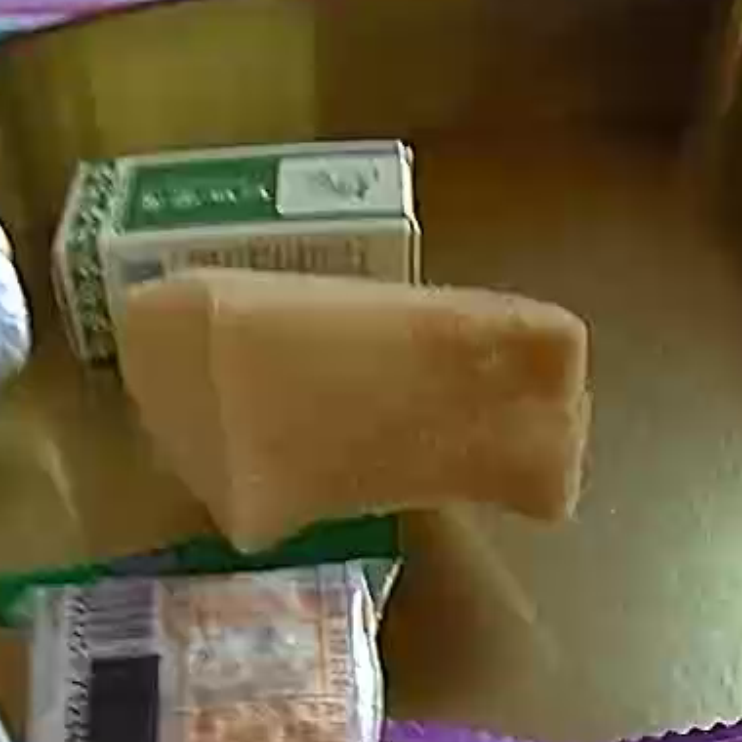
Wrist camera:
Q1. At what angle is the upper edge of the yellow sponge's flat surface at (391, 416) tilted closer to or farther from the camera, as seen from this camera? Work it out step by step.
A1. Normal (right, down, forward): [0.33, 0.09, -0.94]
Result: 7° closer

